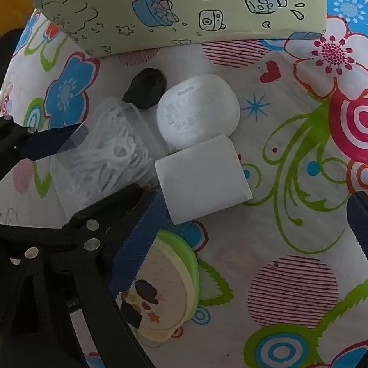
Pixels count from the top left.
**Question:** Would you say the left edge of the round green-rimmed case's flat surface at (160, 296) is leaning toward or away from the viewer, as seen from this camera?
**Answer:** Away from the viewer.

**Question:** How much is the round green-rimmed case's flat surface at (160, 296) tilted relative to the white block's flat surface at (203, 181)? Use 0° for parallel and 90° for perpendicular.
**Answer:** 1°.

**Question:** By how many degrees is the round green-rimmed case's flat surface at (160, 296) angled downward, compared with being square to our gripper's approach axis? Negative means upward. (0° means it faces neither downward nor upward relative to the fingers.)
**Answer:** -30

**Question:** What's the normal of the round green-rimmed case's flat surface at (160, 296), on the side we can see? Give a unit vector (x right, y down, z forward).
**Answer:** x=-0.37, y=-0.03, z=-0.93

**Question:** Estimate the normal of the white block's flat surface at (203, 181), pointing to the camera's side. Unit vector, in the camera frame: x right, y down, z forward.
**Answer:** x=-0.37, y=-0.04, z=-0.93

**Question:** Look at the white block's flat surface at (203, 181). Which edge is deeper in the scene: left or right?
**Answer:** The left edge.

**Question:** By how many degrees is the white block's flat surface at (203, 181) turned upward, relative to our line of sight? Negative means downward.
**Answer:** 3

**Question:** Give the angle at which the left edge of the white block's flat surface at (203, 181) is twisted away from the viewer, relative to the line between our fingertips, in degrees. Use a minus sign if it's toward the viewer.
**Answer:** 5

